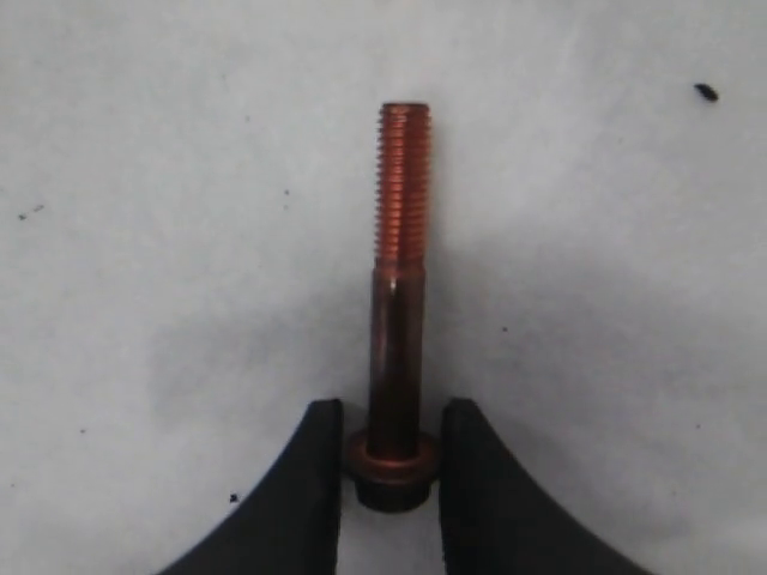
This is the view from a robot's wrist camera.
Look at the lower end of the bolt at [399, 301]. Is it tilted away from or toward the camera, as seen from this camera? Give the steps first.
Ends: lower [389, 512]; upper [409, 103]
Axis, upper to lower (right, down, forward): (-0.04, 0.97, 0.23)
Result: away from the camera

